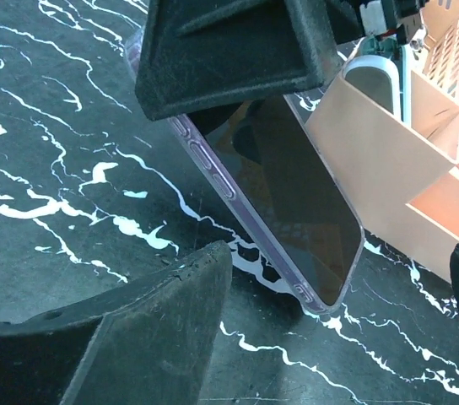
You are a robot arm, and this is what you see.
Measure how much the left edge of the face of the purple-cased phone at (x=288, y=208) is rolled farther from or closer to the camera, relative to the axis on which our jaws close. 55 degrees closer
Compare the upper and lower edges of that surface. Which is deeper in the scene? Upper
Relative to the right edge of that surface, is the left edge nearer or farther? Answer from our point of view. Nearer
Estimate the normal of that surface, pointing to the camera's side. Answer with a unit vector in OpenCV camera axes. [0.62, -0.24, -0.75]
